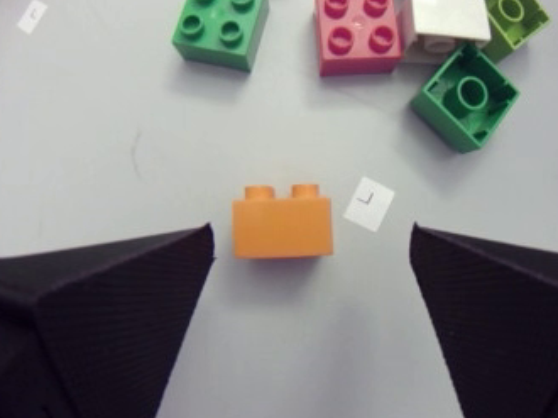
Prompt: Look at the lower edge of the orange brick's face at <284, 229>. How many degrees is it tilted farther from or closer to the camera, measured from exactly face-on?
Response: Farther from the camera by 5 degrees.

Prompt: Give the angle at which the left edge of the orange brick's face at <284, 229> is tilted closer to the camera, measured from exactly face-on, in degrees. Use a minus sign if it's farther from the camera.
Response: -2

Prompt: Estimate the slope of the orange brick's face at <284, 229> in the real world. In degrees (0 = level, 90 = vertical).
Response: 0 degrees.

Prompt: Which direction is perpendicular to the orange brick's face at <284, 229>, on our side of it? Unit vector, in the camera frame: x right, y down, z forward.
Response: (-0.05, 0.03, -1.00)

